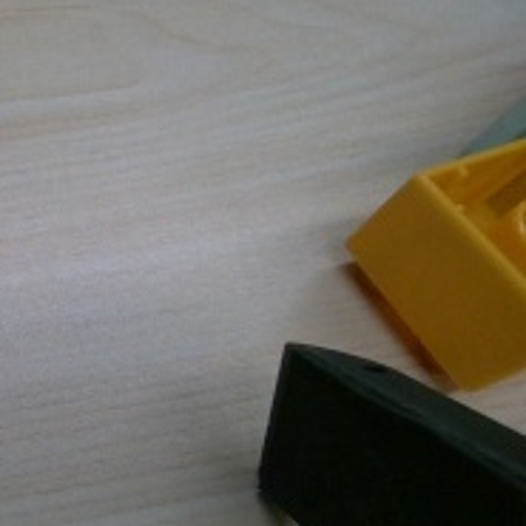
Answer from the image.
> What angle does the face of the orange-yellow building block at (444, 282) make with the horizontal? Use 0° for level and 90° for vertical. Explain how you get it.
Normal (right, down, forward): [-0.72, 0.25, -0.65]
Up: [0.40, -0.54, -0.74]
Result: 87°.
